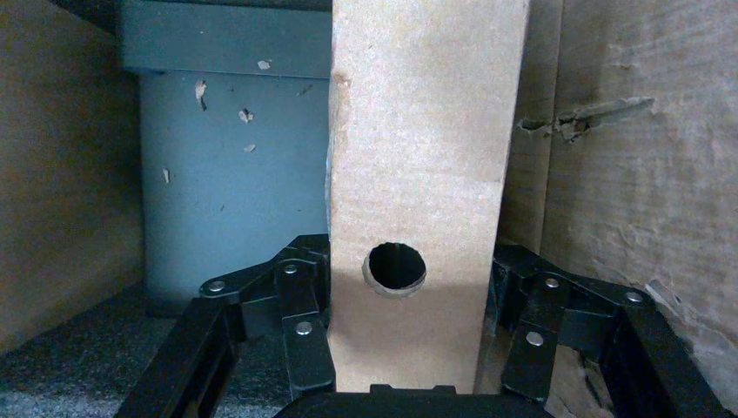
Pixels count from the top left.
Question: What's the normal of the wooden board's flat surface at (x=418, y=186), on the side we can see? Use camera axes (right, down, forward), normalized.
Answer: (-0.04, 0.17, -0.98)

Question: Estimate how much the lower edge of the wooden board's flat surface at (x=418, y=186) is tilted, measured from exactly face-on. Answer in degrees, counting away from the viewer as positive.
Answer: 6

